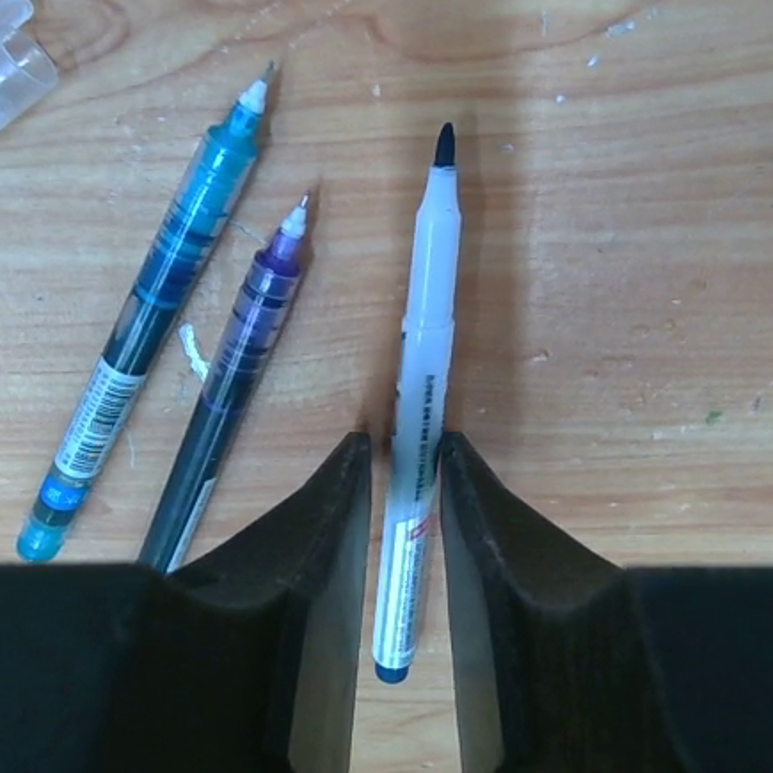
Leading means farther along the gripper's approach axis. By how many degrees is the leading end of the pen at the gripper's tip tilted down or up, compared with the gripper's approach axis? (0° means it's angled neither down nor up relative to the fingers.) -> 65 degrees up
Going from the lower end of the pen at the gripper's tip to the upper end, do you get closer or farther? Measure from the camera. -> closer
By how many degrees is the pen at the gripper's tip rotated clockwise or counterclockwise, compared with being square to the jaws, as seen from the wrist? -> 6 degrees clockwise
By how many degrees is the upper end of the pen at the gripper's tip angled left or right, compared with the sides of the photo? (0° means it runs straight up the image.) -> 7 degrees right
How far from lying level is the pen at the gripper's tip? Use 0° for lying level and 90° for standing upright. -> 3 degrees
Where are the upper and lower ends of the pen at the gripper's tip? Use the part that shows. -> [452, 123] and [386, 682]
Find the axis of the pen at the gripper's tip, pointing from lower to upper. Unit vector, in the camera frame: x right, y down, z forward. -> (0.08, -0.88, -0.46)
